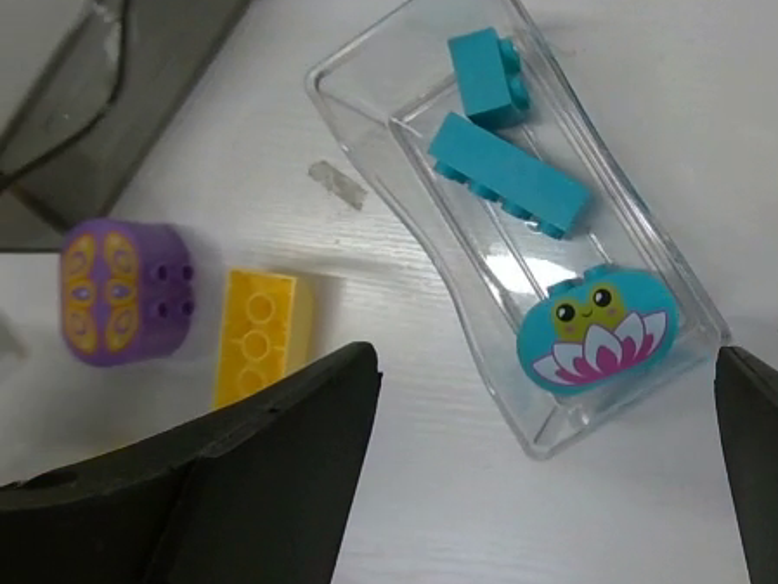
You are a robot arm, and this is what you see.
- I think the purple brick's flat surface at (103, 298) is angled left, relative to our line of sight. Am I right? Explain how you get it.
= Normal (right, down, forward): (-0.36, 0.01, -0.93)
Result: yes
